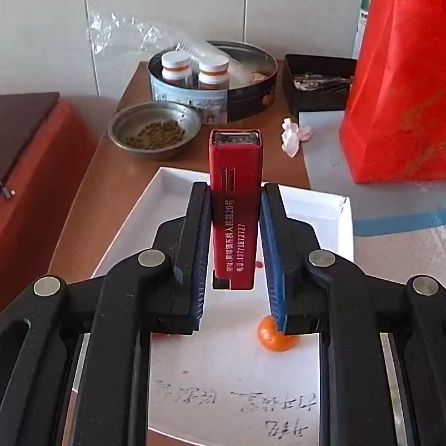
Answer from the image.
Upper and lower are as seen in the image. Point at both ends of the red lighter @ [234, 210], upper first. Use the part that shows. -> [236, 129] and [233, 290]
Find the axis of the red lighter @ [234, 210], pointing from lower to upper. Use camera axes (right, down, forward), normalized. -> [0.00, -0.82, -0.57]
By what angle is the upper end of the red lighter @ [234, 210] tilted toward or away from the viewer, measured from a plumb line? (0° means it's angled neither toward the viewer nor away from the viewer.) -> 15 degrees away
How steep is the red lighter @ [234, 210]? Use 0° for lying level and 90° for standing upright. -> 75 degrees
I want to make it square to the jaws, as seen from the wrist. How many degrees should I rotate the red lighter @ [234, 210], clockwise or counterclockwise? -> 0 degrees
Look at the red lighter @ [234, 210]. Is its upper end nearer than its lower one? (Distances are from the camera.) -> yes
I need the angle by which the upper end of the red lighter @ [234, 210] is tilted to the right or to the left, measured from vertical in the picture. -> 1 degree right
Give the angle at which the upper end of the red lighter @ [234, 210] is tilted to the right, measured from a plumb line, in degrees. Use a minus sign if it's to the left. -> -2
